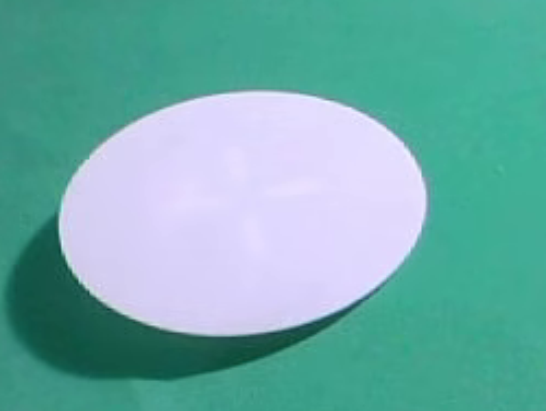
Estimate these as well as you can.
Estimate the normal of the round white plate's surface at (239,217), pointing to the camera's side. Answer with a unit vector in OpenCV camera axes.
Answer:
[-0.12, -0.74, -0.66]
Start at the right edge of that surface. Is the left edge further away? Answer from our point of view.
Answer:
Yep.
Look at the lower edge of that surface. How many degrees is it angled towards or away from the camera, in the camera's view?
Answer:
48° towards the camera.
